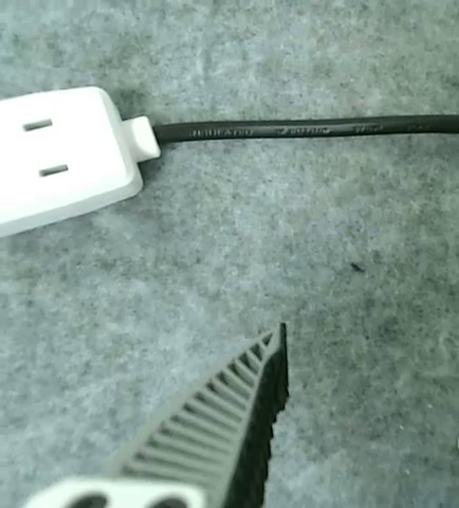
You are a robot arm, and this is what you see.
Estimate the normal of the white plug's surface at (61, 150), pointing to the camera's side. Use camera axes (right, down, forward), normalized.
x=0.08, y=-0.02, z=-1.00
